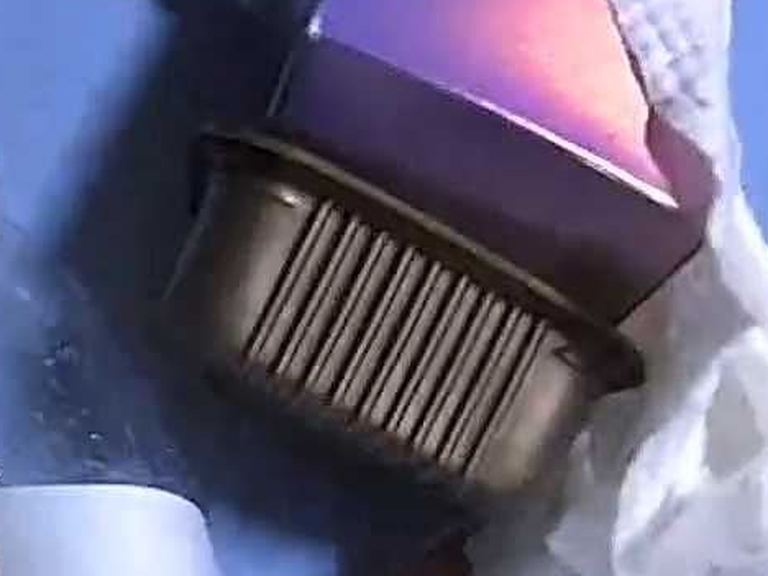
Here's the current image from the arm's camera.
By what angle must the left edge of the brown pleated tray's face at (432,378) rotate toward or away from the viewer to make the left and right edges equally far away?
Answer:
turn it away from the viewer by 8°
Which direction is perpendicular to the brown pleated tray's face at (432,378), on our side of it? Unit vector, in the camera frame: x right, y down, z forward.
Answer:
x=0.10, y=-0.02, z=-0.99
